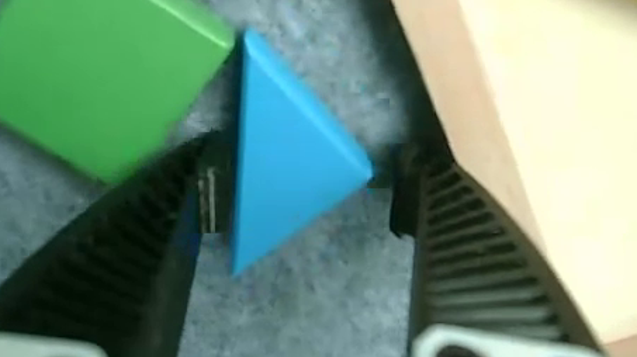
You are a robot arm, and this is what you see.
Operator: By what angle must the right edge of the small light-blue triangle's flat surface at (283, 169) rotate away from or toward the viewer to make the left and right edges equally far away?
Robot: Turn it toward the viewer by 1 deg
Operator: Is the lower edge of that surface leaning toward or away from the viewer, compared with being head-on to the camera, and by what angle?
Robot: Away by 32 deg
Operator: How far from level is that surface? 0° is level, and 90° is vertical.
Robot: 0 deg
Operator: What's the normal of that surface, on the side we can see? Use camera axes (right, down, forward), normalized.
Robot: (0.06, 0.54, -0.84)
